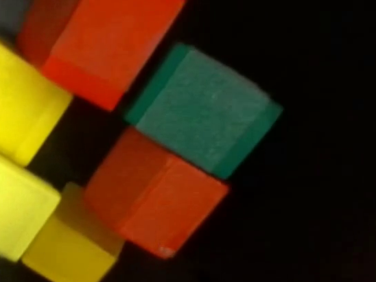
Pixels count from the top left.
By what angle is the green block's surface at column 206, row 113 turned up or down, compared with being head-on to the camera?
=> 8 deg down.
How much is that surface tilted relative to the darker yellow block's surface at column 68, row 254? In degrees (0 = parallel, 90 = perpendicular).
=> 5 deg.
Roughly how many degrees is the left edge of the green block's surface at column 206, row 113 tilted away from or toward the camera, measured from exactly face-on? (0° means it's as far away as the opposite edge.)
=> 17 deg toward the camera.
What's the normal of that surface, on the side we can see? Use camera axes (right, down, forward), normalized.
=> x=0.26, y=0.18, z=-0.95
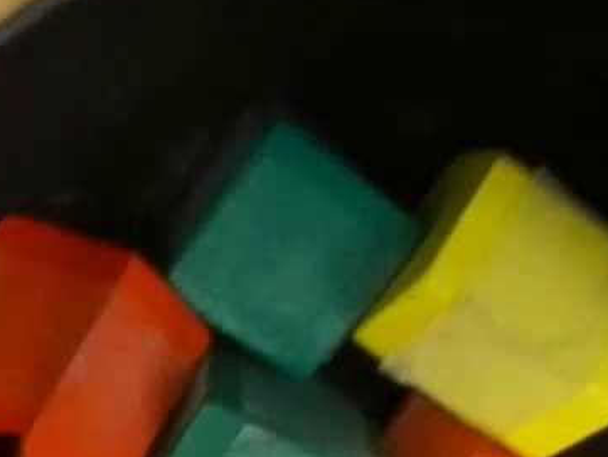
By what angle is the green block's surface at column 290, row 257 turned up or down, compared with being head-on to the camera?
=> 13 deg down.
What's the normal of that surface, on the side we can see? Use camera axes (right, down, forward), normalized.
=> x=0.22, y=0.19, z=-0.96
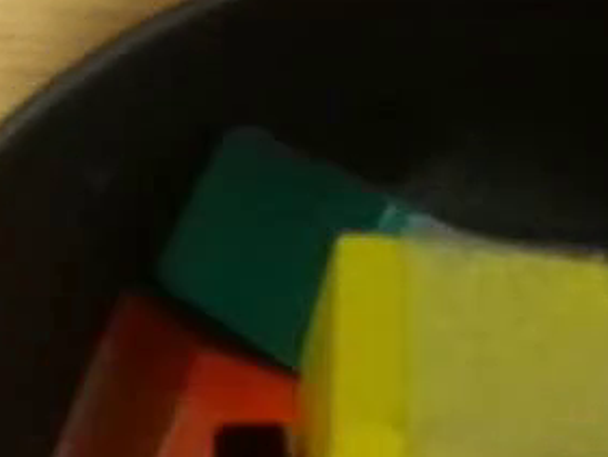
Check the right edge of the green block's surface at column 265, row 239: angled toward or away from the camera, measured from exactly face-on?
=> Toward the camera.
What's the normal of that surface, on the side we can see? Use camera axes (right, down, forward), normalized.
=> x=-0.41, y=-0.20, z=-0.89
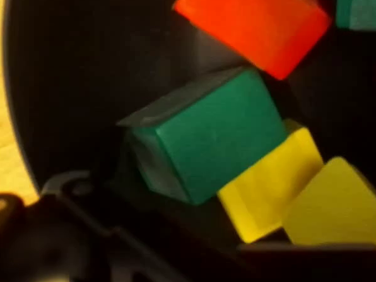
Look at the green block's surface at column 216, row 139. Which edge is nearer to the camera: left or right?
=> The left edge.
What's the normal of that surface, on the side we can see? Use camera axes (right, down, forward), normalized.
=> x=0.43, y=0.09, z=-0.90
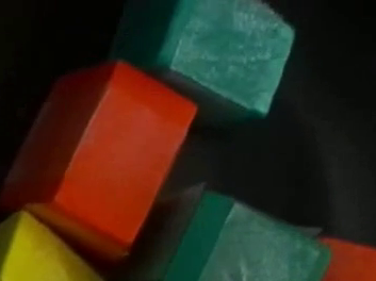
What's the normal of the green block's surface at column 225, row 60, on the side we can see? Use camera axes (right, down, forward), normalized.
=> x=0.53, y=-0.10, z=-0.84
